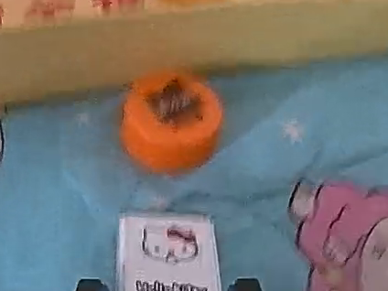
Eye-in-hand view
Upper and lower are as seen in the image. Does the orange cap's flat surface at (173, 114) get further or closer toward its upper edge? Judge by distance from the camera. further
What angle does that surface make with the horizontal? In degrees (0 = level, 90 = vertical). 4°
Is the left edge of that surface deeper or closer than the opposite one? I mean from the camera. closer
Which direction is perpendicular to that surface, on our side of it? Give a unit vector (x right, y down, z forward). (0.17, -0.57, -0.80)
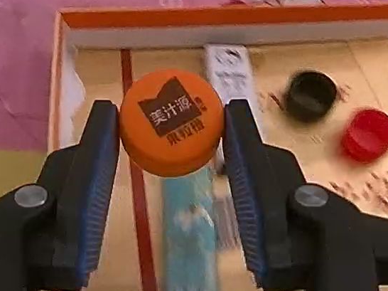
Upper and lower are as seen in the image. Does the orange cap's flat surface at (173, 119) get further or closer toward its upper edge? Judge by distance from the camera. further
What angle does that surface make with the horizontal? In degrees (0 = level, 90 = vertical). 16°
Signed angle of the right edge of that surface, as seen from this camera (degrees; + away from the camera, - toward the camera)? 2
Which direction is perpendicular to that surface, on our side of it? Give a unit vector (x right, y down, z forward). (0.08, -0.22, -0.97)
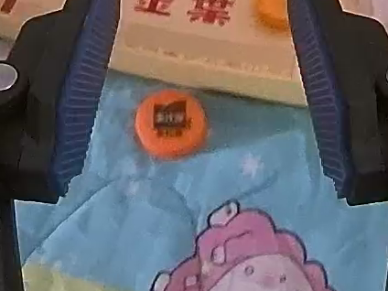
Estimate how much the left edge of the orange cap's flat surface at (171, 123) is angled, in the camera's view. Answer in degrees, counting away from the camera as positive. 7
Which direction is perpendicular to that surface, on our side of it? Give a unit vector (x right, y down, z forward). (-0.09, -0.24, -0.97)
